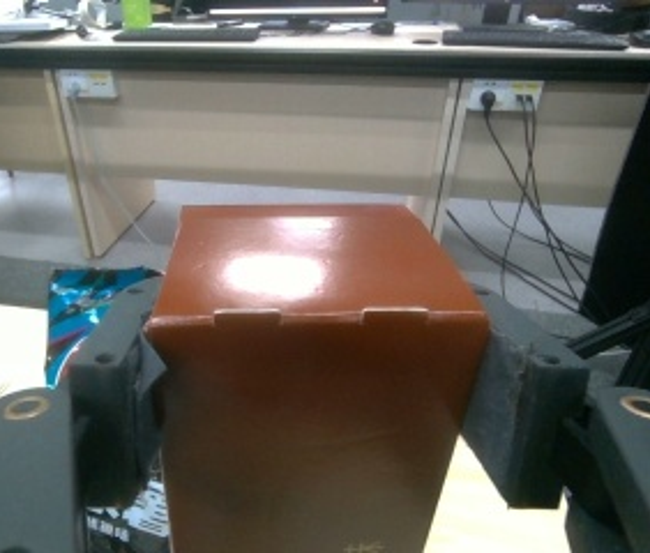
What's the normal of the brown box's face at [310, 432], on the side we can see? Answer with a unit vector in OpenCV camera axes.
(0.14, 0.48, -0.87)
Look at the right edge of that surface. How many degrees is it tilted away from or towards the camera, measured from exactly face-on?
9 degrees away.
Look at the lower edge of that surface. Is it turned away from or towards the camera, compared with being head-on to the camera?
Away.
